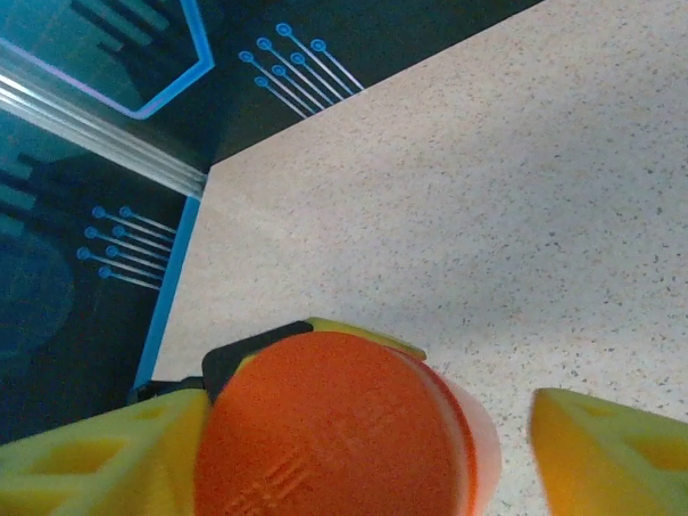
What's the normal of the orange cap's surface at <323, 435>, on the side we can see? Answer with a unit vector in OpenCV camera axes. (-0.25, -0.40, -0.88)
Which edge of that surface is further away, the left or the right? left
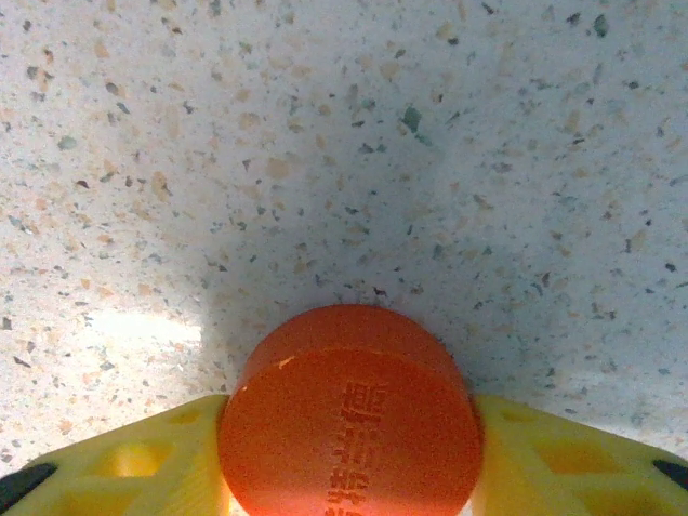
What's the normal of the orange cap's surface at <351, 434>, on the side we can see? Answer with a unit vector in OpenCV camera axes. (-0.04, 0.24, -0.97)
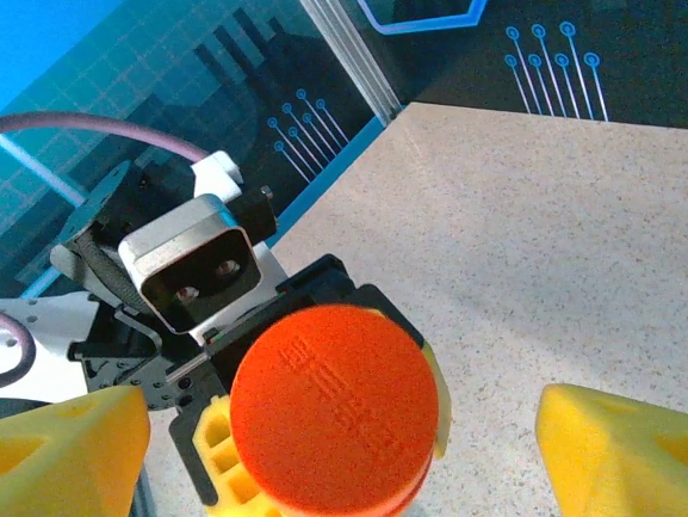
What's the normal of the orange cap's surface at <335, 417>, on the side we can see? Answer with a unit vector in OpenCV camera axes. (-0.04, -0.53, -0.84)
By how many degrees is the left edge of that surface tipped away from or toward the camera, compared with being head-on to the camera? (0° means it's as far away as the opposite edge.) away by 3 degrees
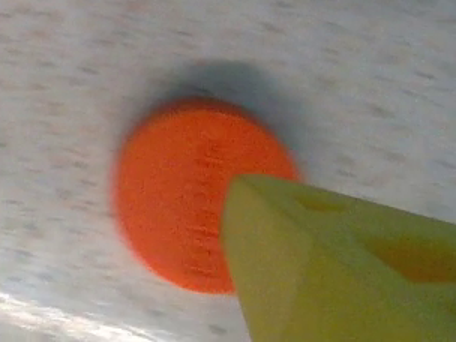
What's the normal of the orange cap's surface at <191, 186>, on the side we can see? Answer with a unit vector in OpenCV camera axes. (0.11, 0.23, -0.97)
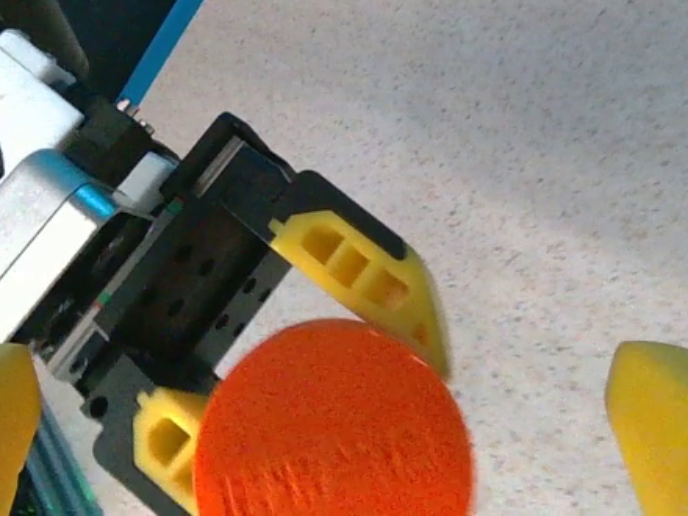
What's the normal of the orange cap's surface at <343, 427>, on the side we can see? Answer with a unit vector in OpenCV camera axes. (0.02, -0.10, -0.99)
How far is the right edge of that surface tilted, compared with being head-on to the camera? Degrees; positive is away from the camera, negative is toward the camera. 1
